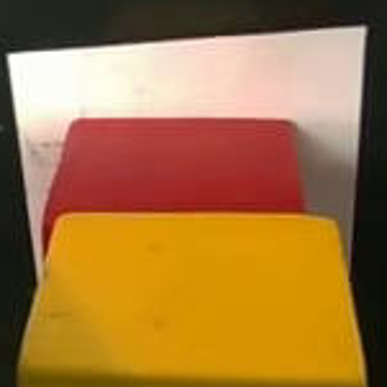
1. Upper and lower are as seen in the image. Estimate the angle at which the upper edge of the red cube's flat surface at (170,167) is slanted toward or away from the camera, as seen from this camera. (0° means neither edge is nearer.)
64° away
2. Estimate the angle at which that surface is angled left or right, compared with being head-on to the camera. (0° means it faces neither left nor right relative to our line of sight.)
1° right
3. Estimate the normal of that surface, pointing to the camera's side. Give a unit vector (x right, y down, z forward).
(0.02, -0.89, -0.46)
